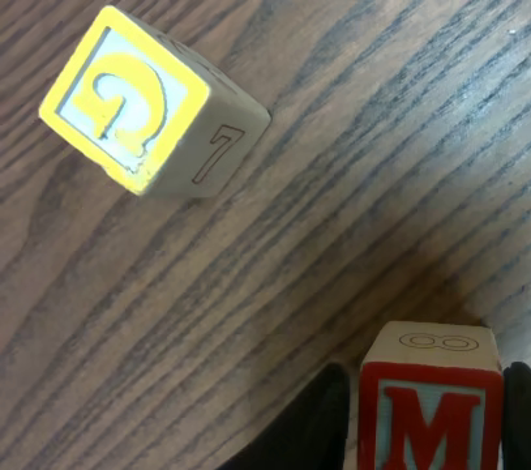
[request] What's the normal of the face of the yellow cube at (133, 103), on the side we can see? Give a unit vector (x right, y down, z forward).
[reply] (-0.41, 0.10, -0.91)
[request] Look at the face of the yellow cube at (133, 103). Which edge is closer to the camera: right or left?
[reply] Right
